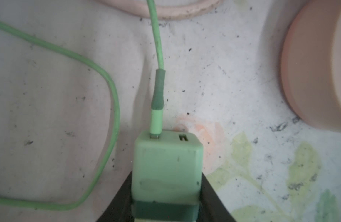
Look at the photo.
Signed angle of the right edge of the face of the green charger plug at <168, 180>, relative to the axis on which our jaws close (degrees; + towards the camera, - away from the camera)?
0
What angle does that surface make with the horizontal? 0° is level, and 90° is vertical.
4 deg
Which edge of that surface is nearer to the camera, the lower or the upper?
upper
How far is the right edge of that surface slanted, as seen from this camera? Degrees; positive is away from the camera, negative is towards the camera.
2
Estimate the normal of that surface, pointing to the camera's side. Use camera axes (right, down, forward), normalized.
x=0.05, y=0.08, z=-1.00
